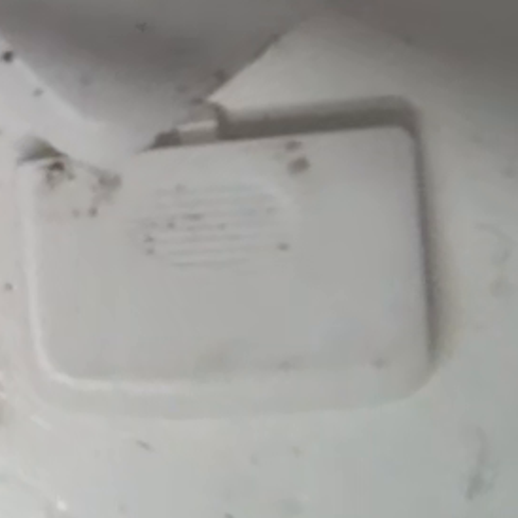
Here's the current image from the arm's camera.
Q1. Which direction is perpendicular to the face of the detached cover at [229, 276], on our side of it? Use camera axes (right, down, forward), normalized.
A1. x=0.10, y=0.23, z=-0.97

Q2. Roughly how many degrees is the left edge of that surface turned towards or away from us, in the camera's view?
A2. Towards by 5 deg

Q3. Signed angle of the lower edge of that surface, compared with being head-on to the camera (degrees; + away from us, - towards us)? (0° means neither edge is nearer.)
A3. 14

